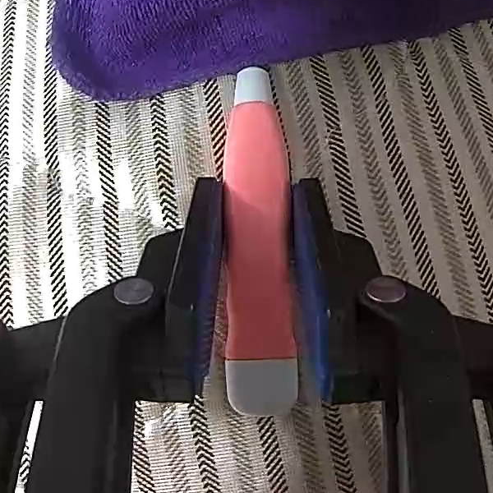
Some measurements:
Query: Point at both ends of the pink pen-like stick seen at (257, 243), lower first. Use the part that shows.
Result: (266, 416) and (249, 67)
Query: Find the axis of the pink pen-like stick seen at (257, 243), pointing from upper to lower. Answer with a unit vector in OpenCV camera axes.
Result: [0.04, 0.99, -0.11]
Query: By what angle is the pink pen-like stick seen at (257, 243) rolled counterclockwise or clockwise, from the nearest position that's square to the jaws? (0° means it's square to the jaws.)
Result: 4 degrees counterclockwise
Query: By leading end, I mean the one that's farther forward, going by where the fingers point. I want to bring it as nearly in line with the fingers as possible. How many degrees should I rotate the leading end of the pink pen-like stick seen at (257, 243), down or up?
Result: turn it 48 degrees down
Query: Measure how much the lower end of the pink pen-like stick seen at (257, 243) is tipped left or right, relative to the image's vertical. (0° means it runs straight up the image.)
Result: 3 degrees right
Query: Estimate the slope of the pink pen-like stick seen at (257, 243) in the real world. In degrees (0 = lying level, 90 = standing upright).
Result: 1 degree
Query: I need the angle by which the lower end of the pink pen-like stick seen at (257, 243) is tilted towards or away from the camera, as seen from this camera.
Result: 8 degrees towards
